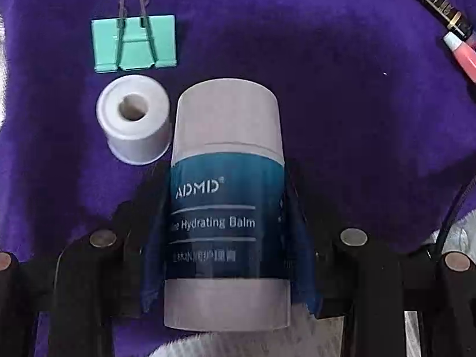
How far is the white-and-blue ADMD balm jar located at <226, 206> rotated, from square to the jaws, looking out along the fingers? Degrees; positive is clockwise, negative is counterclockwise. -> -2
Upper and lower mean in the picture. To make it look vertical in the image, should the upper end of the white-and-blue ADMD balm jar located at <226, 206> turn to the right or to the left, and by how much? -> turn it to the right by 2°
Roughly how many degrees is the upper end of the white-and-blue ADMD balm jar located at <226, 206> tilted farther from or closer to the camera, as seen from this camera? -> farther from the camera by 9°
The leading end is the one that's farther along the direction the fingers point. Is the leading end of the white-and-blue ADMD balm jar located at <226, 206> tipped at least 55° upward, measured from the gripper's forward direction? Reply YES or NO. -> NO
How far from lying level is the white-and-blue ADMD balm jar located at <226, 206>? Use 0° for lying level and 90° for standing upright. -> 0°
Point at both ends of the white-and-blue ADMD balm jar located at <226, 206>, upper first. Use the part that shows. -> <222, 79> and <229, 331>
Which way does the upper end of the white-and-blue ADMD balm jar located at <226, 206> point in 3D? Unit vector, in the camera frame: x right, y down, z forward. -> (-0.04, -0.97, 0.22)
